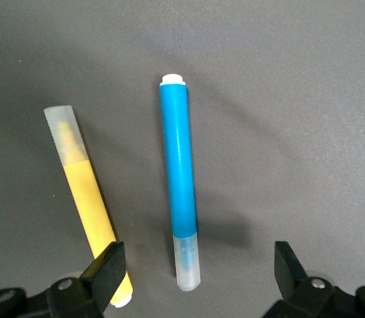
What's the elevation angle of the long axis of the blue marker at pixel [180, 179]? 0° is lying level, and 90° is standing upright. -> 1 degree
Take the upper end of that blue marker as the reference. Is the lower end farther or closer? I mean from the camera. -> farther
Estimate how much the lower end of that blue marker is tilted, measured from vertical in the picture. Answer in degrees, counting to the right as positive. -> 4
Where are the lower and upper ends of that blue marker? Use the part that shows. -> [188, 290] and [173, 74]
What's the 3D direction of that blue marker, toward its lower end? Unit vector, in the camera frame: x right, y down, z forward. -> x=0.06, y=0.99, z=0.15
